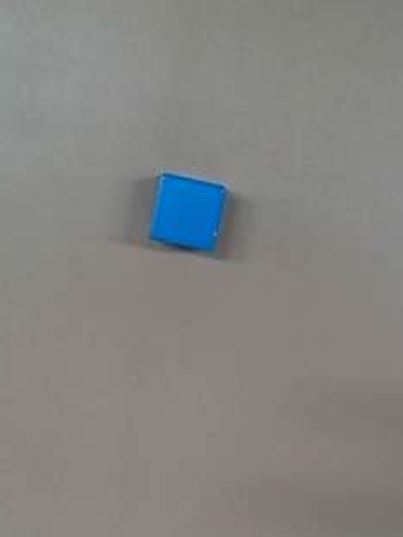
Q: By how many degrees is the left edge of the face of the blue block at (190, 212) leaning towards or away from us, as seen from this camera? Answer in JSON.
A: {"direction": "away", "degrees": 3}
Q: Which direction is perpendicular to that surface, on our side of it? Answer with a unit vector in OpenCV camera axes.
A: x=-0.04, y=0.09, z=-1.00
